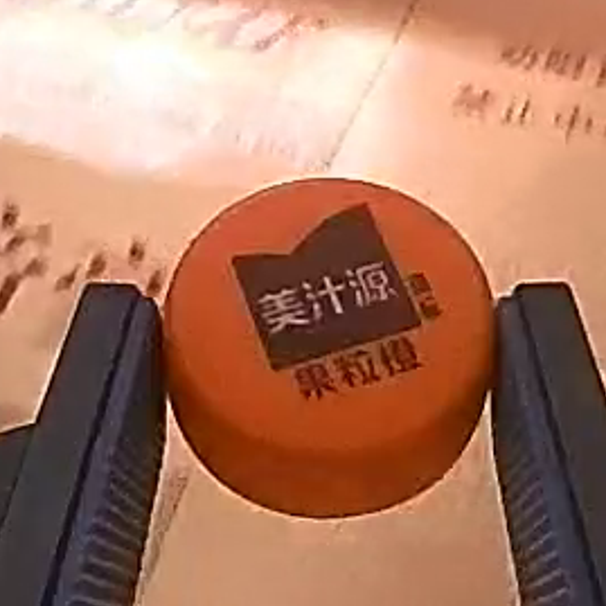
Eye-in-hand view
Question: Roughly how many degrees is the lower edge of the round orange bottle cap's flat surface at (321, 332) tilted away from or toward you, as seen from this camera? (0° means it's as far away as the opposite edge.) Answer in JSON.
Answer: {"direction": "toward", "degrees": 24}

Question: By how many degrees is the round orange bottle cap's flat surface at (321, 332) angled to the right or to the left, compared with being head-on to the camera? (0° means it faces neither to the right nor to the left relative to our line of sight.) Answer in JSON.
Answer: {"direction": "right", "degrees": 1}

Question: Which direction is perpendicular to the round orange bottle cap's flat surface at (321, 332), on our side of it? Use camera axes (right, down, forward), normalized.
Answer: (0.00, -0.42, -0.91)

